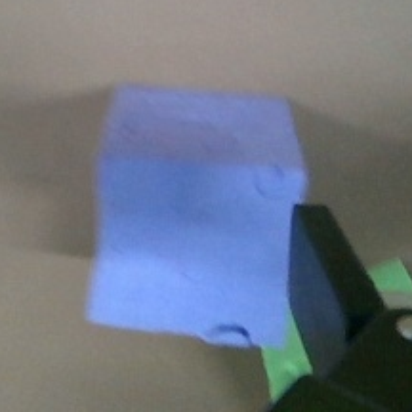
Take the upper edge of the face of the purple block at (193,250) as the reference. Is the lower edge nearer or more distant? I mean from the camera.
more distant

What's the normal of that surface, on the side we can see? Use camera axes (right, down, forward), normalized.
[-0.04, 0.45, -0.89]

